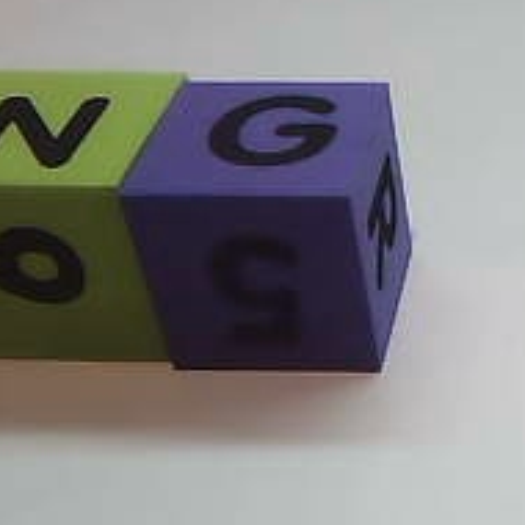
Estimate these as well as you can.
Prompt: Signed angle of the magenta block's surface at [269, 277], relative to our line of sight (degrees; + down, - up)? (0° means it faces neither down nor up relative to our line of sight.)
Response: 39

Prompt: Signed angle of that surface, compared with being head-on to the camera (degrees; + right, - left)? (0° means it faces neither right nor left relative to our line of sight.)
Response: -14

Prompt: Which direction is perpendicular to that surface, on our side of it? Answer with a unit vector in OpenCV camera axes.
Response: (-0.20, 0.61, -0.77)

